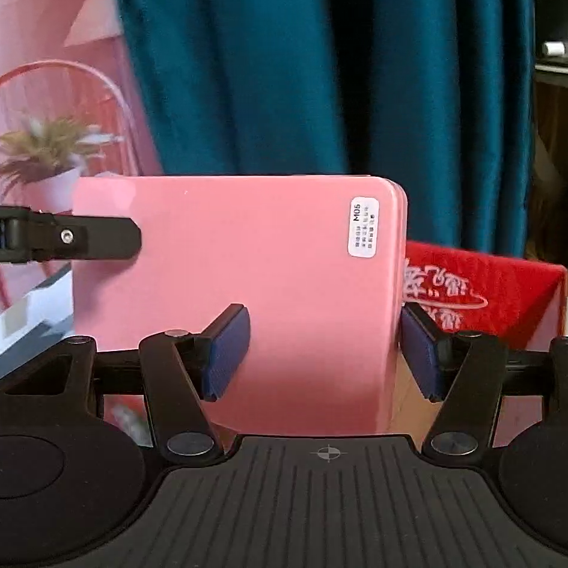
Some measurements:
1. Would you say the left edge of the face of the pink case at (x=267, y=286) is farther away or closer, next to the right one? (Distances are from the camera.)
farther away
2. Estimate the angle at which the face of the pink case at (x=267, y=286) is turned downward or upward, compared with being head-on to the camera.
2 deg downward
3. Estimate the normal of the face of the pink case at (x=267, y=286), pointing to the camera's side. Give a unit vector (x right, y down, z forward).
[-0.44, 0.03, -0.90]
